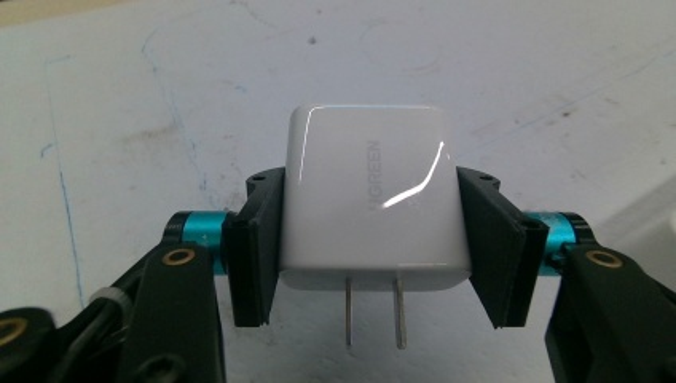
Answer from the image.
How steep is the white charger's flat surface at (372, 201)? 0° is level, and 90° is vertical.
8°.
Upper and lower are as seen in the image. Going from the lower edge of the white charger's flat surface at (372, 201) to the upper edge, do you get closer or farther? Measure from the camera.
Farther.
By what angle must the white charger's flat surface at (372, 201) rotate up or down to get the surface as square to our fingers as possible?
Turn it 45° down.
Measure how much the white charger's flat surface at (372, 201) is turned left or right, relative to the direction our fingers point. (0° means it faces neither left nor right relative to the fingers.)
0°.
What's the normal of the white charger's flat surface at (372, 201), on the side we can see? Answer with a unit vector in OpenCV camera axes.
x=0.00, y=-0.45, z=-0.90
